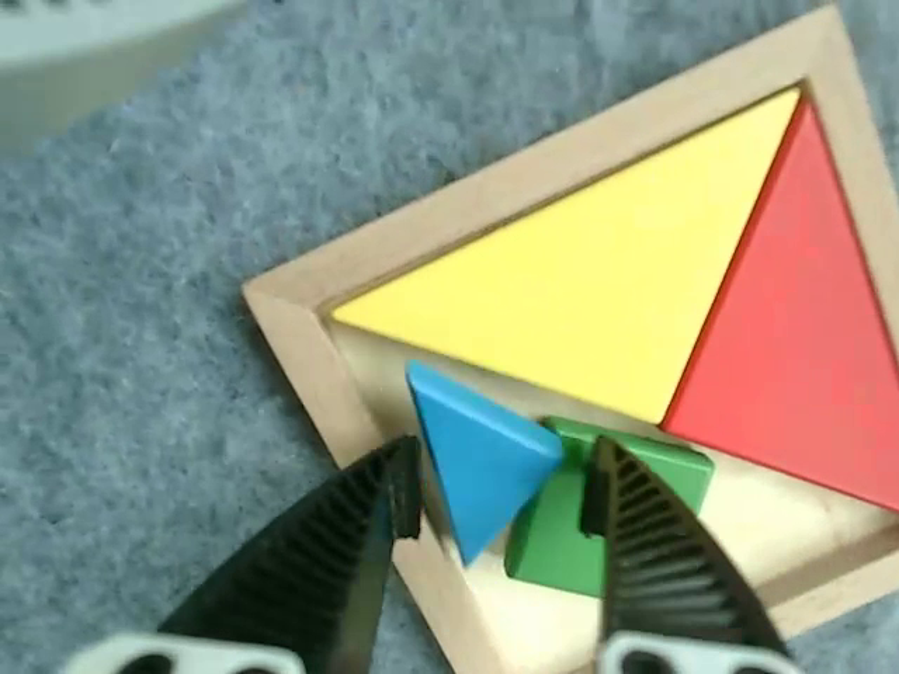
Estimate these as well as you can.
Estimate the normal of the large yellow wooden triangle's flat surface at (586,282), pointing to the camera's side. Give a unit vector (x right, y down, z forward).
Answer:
[0.02, 0.17, -0.98]
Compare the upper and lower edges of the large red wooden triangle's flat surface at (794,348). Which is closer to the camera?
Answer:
Upper.
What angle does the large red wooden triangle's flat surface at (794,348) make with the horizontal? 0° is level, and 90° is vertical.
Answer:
1 degree.
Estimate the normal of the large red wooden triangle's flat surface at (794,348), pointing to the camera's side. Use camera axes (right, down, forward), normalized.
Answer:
[0.04, 0.18, -0.98]
